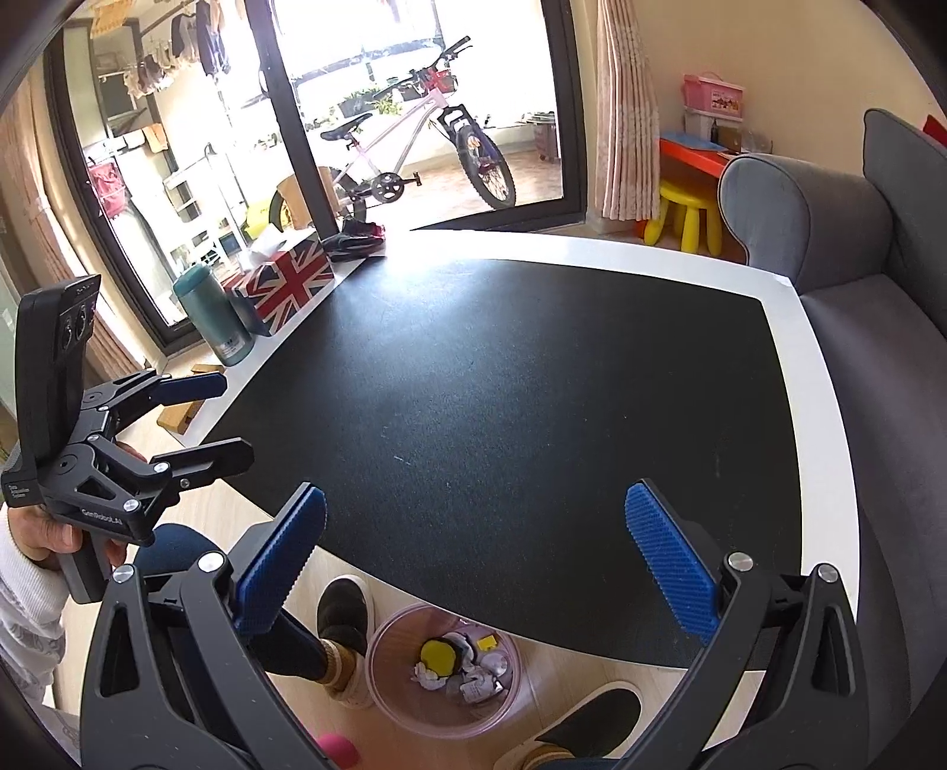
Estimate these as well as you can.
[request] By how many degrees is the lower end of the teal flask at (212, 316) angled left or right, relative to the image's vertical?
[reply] Right by 32 deg.
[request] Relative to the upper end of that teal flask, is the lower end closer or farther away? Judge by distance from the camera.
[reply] Farther away.
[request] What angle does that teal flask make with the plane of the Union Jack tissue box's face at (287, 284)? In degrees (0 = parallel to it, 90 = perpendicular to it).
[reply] 1 deg.
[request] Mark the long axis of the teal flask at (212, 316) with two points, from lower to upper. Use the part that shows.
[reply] (241, 359) and (185, 270)
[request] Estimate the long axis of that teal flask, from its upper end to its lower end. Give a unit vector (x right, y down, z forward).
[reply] [0.17, 0.67, 0.72]
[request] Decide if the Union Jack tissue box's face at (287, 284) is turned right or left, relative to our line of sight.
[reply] Right.
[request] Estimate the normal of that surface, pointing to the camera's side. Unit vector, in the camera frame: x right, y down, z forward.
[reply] [0.89, 0.23, -0.40]
